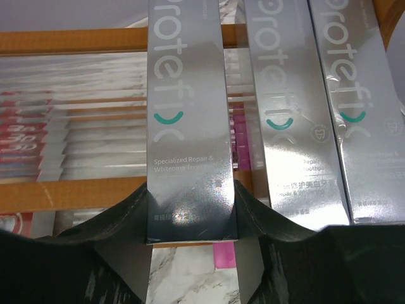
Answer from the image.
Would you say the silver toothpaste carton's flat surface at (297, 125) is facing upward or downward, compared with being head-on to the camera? up
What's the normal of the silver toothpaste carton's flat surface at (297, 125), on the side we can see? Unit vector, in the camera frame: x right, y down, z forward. x=-0.01, y=-0.24, z=-0.97
